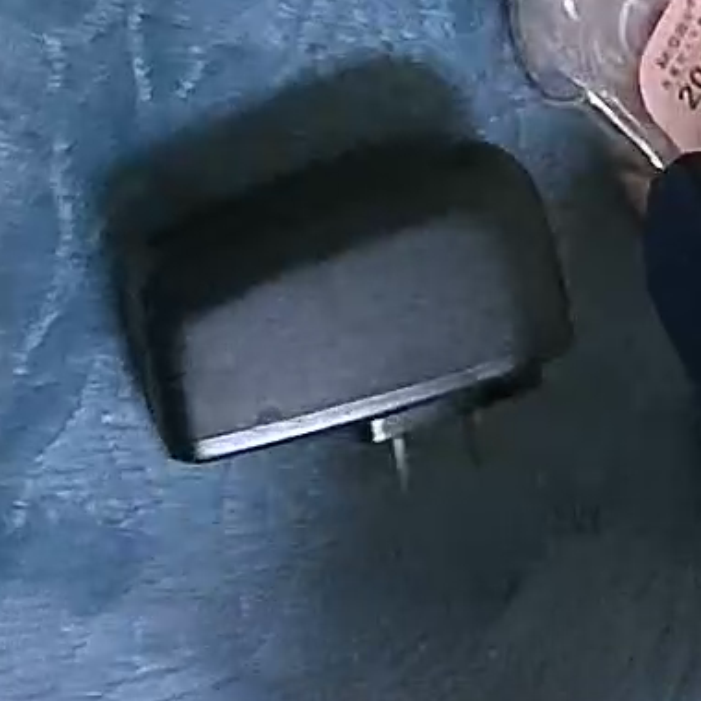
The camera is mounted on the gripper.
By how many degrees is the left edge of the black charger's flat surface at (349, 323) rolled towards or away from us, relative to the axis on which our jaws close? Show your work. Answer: Normal (right, down, forward): [0.28, 0.28, -0.92]
Line between the fingertips: [1.00, -0.01, 0.07]
Result: Towards by 12°
